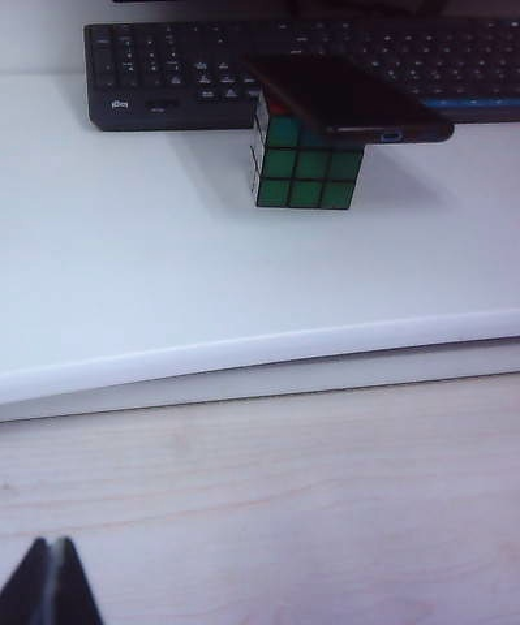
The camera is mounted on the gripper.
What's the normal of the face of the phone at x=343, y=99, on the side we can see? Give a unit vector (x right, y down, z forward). (0.14, -0.78, -0.60)
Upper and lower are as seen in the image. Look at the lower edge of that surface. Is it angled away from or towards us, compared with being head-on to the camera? Towards us
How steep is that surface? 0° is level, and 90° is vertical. 1 degree
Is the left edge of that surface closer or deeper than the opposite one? Closer
